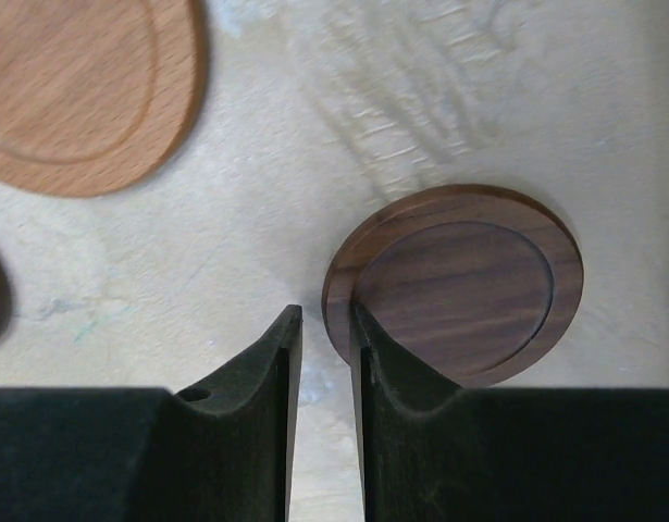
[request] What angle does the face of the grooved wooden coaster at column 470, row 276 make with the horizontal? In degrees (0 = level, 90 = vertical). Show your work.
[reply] Normal (right, down, forward): [-0.01, 0.51, -0.86]
Up: [0.00, 0.53, -0.85]
Result: 1 deg
